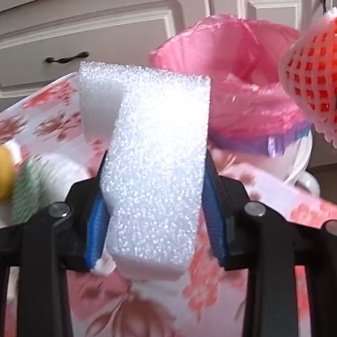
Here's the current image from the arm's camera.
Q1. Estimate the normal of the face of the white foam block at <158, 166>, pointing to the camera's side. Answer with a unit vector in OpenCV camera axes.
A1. x=0.05, y=-0.51, z=-0.86

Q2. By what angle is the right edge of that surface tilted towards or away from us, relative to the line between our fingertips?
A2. 0°

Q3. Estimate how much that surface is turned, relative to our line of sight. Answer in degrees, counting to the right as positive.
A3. 2

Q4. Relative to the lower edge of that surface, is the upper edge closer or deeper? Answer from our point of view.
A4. deeper

